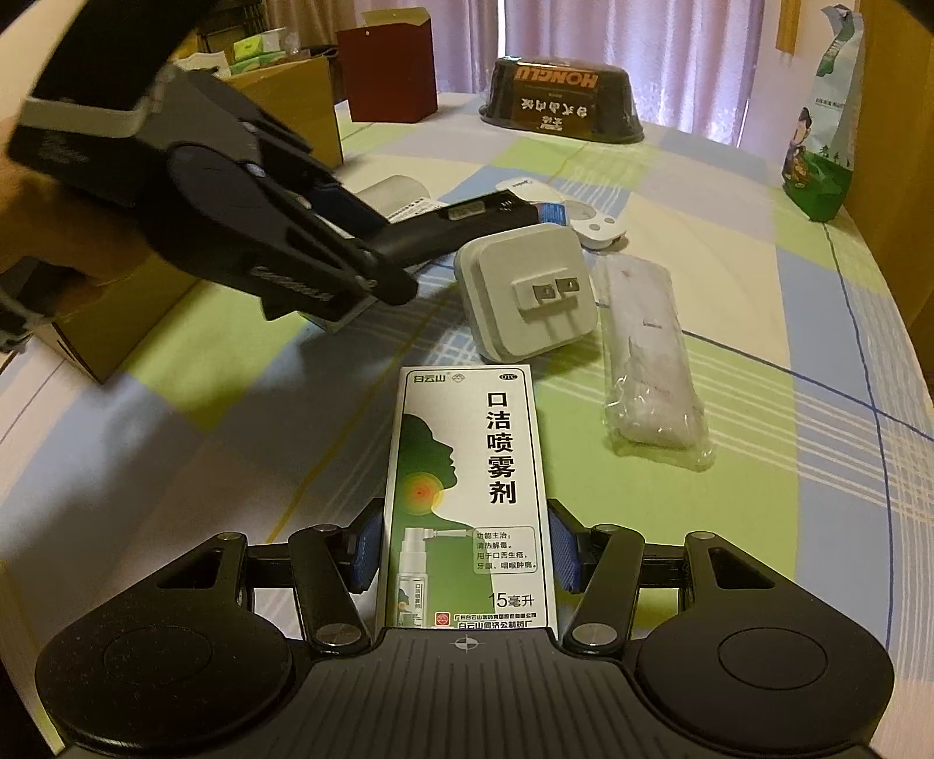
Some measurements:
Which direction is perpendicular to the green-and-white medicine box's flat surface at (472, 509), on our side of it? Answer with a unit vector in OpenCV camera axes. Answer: [-0.02, -0.67, -0.74]
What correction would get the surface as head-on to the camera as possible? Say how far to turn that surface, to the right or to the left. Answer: Turn it right by 1 deg.
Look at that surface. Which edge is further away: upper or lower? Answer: Upper.
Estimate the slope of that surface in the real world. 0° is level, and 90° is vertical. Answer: 3 deg.
